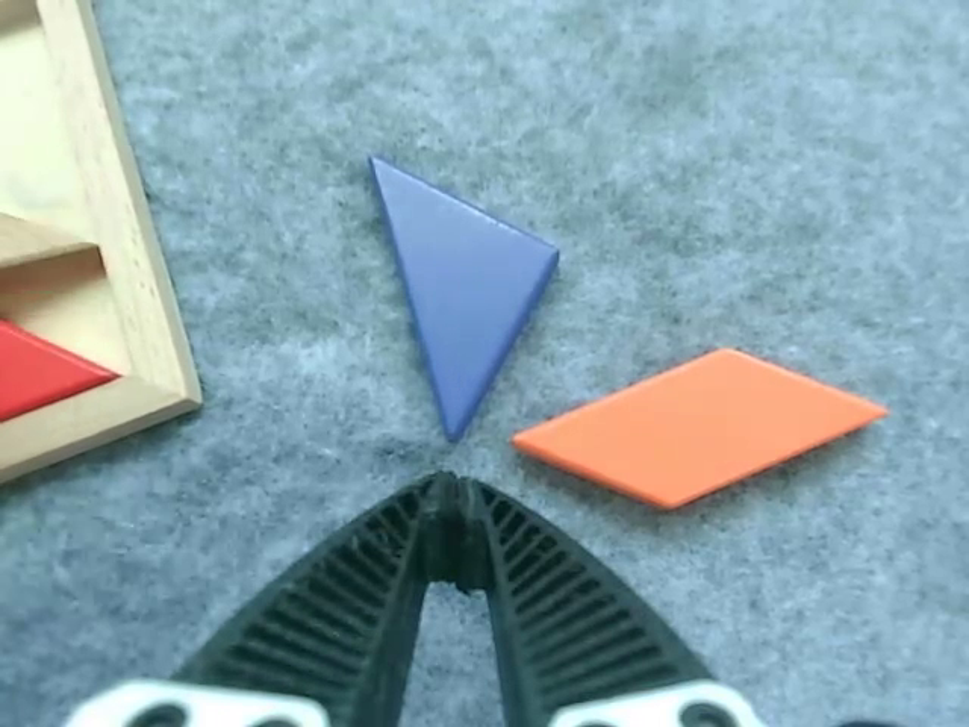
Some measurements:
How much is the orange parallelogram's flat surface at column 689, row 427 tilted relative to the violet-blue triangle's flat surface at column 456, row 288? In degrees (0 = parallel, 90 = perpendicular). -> 2°
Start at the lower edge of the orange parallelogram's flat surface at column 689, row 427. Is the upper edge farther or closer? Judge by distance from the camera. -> Farther
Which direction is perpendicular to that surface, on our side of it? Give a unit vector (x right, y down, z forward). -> (-0.05, -0.25, -0.97)
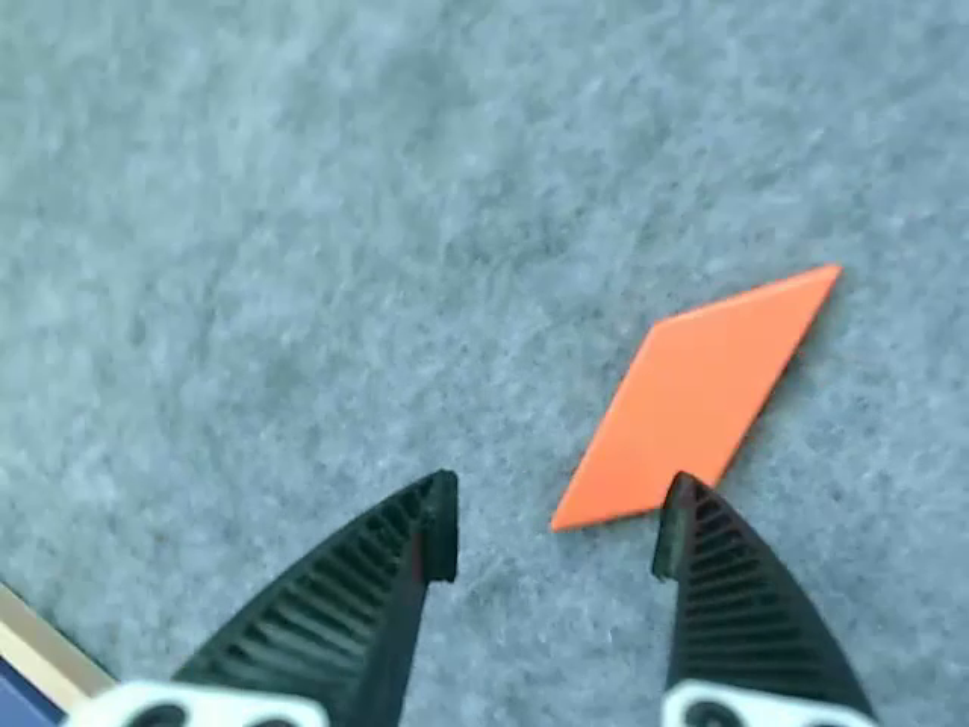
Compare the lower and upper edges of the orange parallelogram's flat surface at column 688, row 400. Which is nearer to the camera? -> Upper
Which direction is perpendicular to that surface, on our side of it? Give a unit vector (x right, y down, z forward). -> (-0.30, 0.14, -0.94)
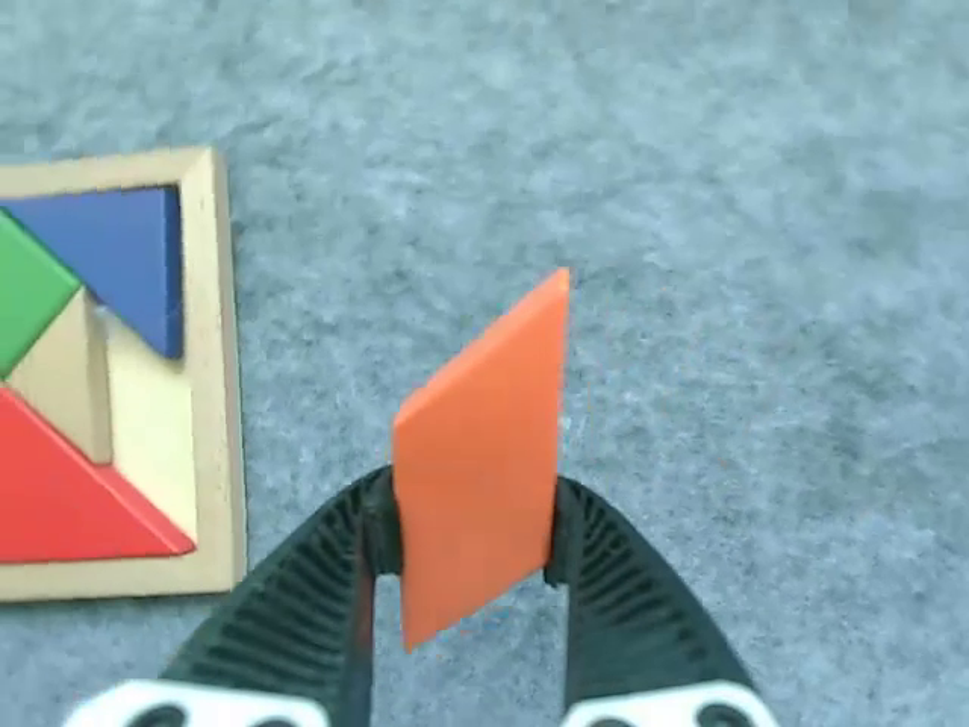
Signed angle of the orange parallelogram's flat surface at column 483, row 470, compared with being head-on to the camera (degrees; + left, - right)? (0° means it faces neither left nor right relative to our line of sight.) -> 3
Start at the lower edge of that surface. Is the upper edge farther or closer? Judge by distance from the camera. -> Closer
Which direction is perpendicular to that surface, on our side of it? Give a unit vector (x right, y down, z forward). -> (-0.05, 0.31, -0.95)
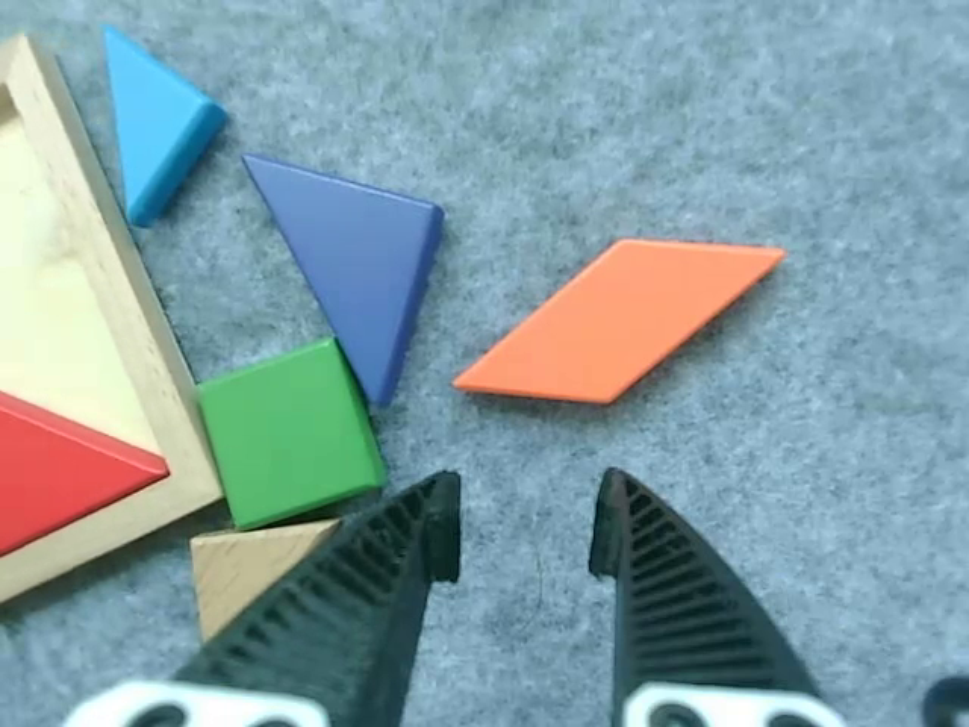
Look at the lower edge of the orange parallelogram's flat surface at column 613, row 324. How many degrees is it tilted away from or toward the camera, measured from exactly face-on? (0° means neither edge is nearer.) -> Toward by 4°
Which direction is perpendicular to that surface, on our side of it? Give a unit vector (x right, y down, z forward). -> (-0.15, -0.01, -0.99)
